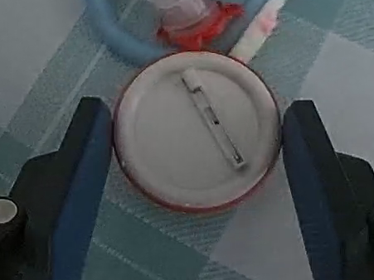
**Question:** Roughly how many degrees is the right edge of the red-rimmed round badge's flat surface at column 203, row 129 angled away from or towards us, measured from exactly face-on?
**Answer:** 0°

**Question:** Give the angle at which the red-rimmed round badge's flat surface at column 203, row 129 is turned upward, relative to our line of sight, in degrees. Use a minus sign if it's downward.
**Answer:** 6

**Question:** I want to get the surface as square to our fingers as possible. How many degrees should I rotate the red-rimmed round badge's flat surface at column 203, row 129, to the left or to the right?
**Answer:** turn it 1° right

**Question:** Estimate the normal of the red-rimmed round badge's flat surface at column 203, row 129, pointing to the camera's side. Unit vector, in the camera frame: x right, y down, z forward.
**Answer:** x=-0.03, y=-0.08, z=-1.00

